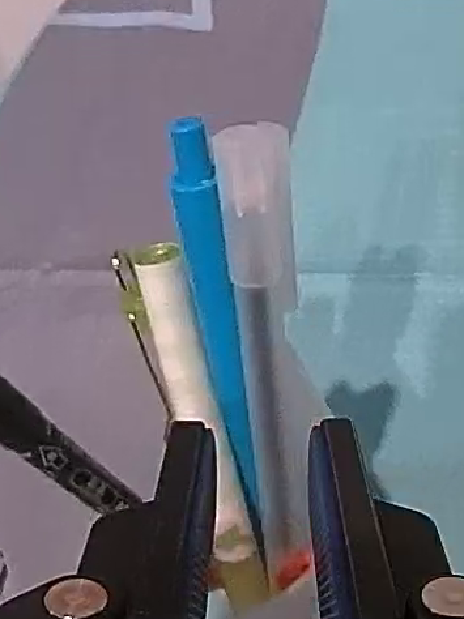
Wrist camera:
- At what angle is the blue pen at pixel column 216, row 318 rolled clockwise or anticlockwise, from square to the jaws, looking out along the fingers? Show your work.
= Ends: lower column 255, row 516; upper column 180, row 118
Axis, upper to lower (right, down, forward): (0.15, 0.87, 0.46)
Fingers: (0.03, -0.34, 0.94)
Result: Anticlockwise by 8 deg.
